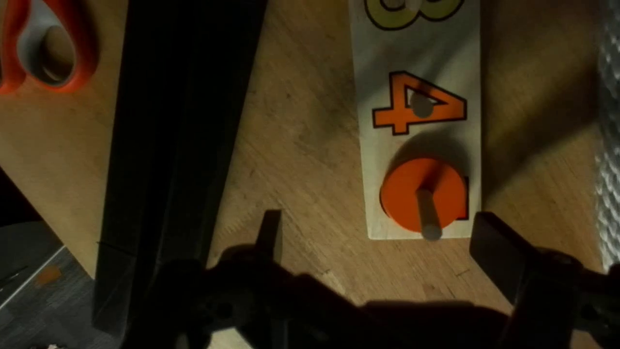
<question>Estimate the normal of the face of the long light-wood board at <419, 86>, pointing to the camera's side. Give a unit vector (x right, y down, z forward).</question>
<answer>[-0.23, 0.22, -0.95]</answer>
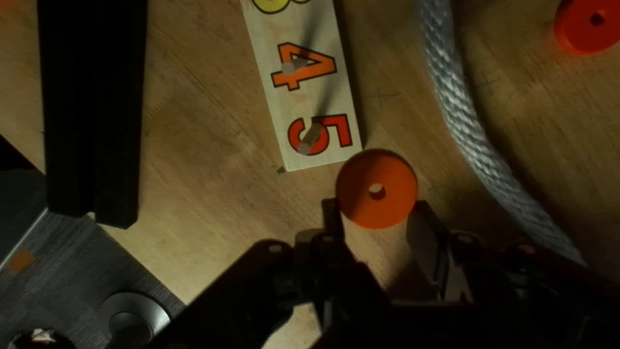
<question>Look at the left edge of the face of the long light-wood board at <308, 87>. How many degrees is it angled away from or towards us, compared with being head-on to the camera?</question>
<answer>Away by 6°</answer>
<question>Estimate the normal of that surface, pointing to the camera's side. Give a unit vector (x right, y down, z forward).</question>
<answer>[-0.11, 0.34, -0.93]</answer>
